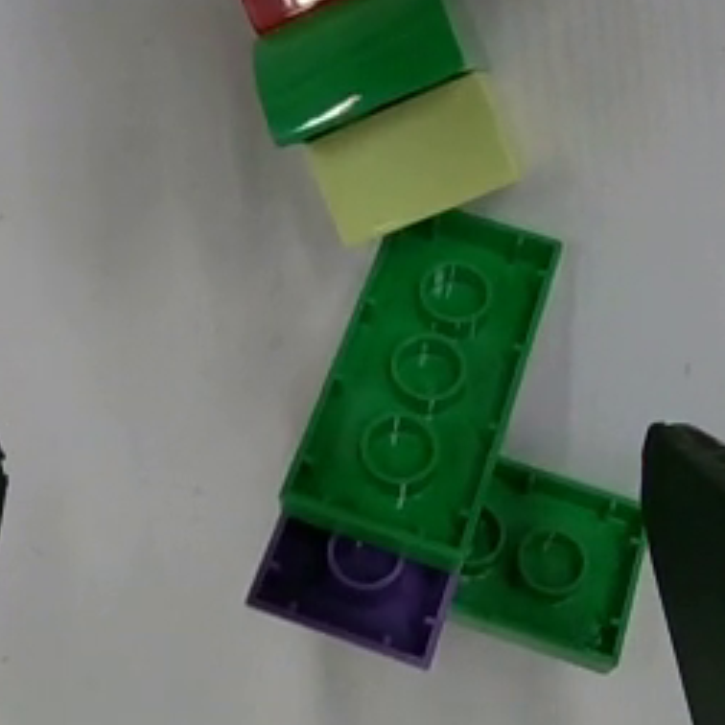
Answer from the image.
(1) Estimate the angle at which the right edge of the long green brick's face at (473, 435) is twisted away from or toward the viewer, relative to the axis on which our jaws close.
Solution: 2 deg toward
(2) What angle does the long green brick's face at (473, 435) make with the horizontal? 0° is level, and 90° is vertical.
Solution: 34 deg
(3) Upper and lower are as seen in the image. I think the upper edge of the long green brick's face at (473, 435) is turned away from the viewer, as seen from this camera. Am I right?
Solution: Yes
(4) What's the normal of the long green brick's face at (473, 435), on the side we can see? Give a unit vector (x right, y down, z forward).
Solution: (-0.04, -0.33, -0.94)
